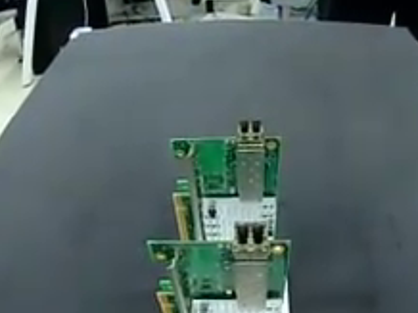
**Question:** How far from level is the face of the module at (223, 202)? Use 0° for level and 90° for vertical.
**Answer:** 84 deg

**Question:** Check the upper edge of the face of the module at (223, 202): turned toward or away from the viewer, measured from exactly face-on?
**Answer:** toward

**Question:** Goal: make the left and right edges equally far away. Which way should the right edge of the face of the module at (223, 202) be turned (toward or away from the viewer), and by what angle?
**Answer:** turn it 6 deg away from the viewer

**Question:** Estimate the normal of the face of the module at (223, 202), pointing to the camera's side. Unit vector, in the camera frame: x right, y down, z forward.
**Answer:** (-0.11, 0.56, -0.82)

